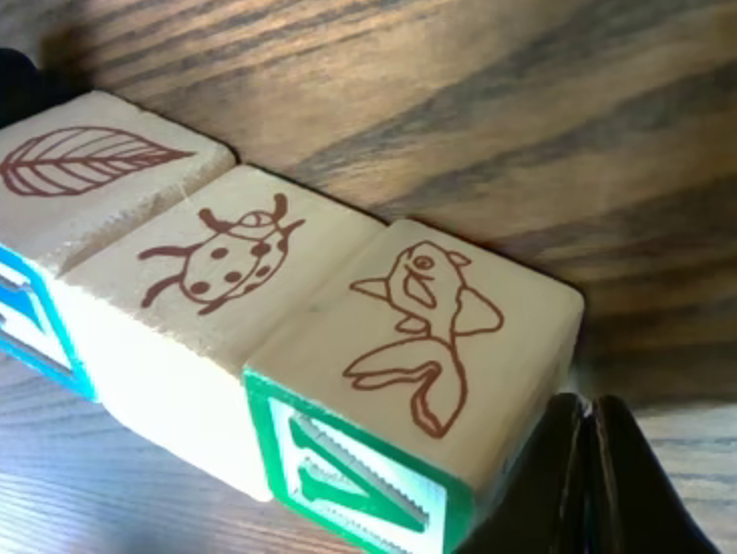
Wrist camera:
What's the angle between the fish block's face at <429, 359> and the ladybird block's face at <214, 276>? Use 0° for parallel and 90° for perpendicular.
1 degree
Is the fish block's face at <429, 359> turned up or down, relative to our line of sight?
up
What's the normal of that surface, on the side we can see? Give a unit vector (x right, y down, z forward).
[-0.04, -0.69, -0.72]
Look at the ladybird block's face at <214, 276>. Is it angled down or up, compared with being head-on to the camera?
up
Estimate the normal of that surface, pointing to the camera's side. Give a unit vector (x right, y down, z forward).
[-0.03, -0.70, -0.71]
